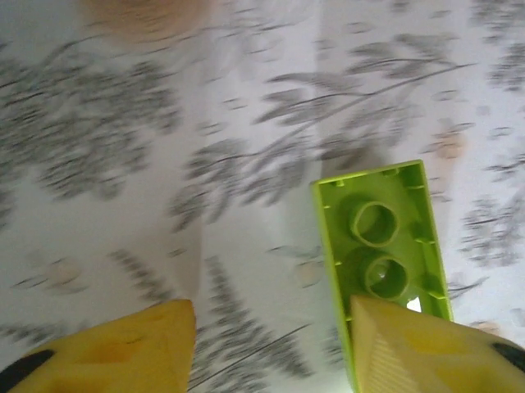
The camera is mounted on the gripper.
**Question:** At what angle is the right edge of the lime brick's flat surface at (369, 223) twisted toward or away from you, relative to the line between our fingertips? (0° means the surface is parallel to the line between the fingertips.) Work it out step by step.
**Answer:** Normal (right, down, forward): (0.06, -0.05, -1.00)
Line between the fingertips: (1.00, -0.02, -0.02)
Result: away by 5 deg

